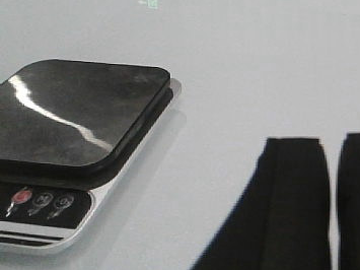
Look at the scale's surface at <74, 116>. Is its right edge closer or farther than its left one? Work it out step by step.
Normal (right, down, forward): [-0.11, -0.81, -0.58]
Result: closer

